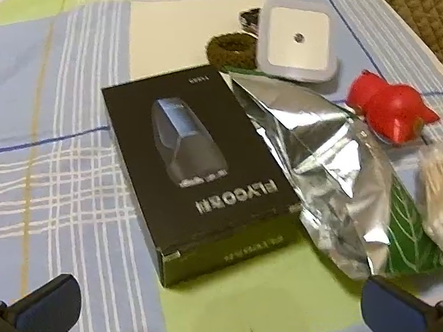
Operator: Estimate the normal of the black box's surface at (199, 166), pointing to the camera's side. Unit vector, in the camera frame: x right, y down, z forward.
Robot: [0.05, -0.64, -0.77]
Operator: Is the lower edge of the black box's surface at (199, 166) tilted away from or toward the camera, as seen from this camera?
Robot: Toward.
